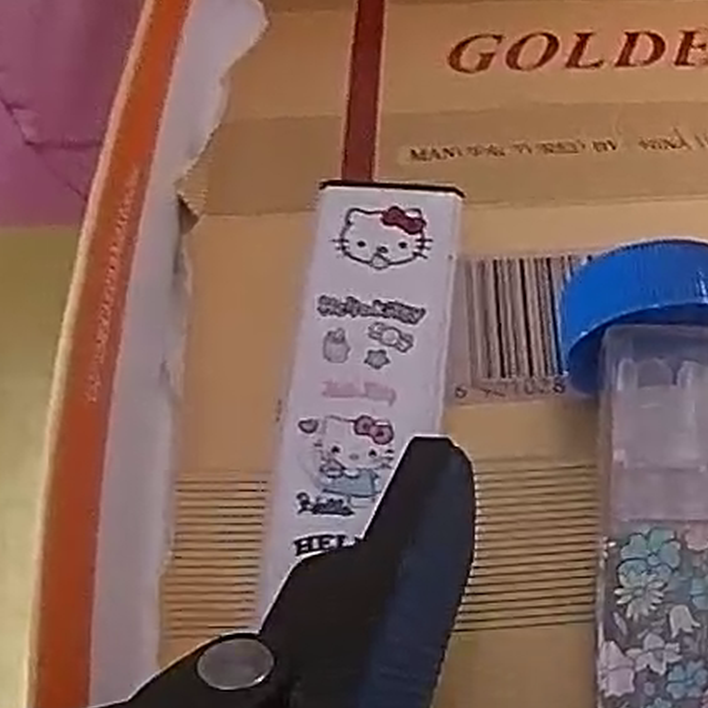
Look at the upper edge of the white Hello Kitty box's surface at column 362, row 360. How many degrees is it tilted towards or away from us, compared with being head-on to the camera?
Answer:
Away by 27 degrees
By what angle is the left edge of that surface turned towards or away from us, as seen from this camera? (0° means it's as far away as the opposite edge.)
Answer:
Away by 7 degrees
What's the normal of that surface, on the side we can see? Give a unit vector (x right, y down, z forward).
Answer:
x=-0.12, y=-0.45, z=-0.89
